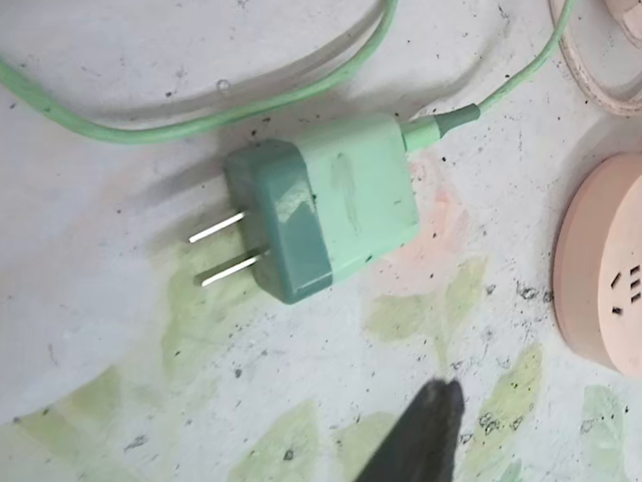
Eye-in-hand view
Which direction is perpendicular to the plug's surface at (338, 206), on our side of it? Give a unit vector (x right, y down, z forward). [0.43, 0.20, -0.88]
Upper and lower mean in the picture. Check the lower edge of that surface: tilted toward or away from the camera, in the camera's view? away from the camera
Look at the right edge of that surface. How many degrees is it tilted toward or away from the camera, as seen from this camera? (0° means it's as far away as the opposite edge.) away from the camera by 27°
